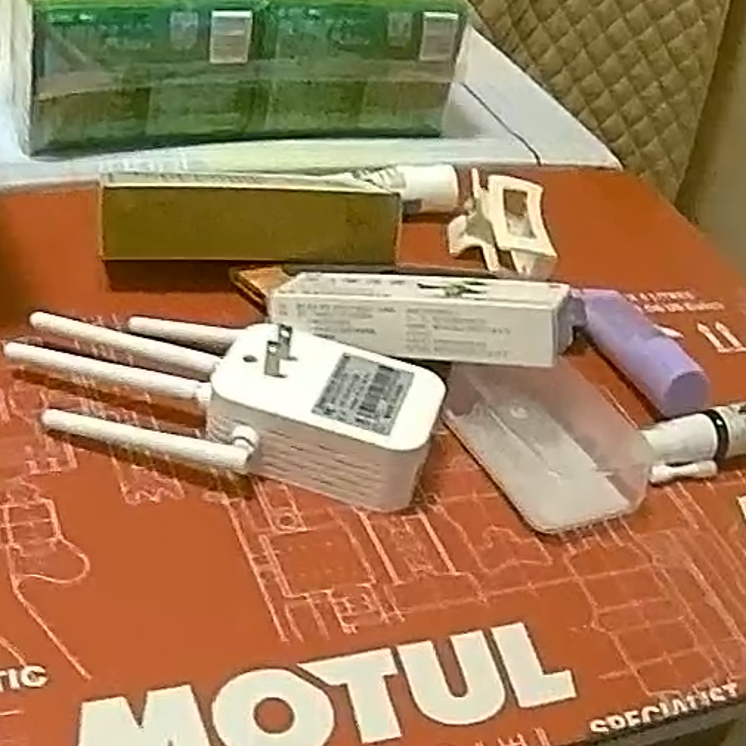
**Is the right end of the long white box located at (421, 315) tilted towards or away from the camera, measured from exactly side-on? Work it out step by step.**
Ends: right (573, 332); left (268, 302)
Axis, left to right (right, down, forward): (0.93, 0.10, -0.34)
Result: Towards the camera

